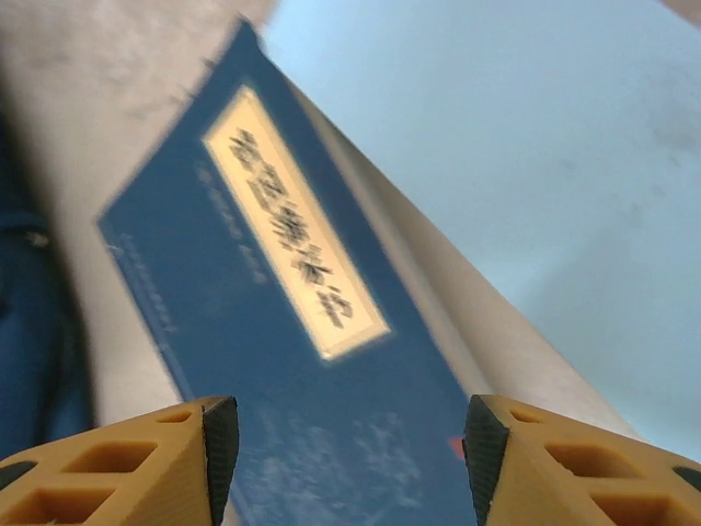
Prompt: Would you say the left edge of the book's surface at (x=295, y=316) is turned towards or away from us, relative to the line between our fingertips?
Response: Away

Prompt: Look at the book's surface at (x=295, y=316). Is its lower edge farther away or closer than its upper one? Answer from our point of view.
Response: Farther away

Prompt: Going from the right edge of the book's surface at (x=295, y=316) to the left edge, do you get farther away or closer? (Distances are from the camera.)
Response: Farther away

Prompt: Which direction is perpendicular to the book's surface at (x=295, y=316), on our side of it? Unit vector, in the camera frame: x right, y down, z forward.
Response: x=-0.50, y=0.17, z=-0.85

